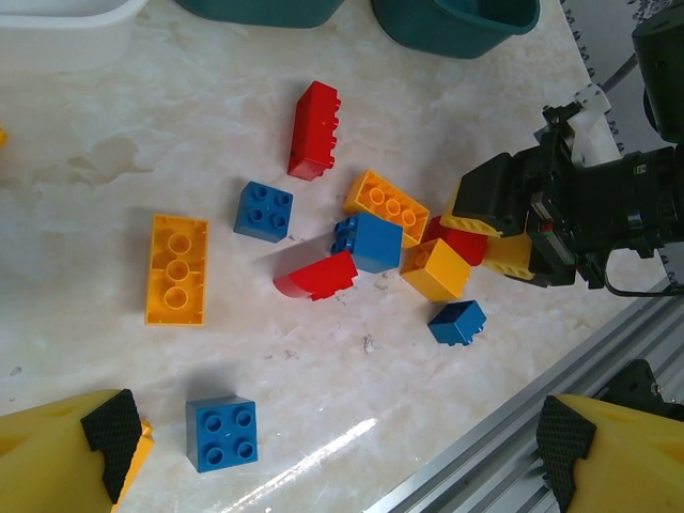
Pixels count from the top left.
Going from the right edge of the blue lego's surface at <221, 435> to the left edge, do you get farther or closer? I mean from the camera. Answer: closer
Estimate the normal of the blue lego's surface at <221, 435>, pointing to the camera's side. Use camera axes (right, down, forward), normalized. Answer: x=0.46, y=-0.22, z=-0.86
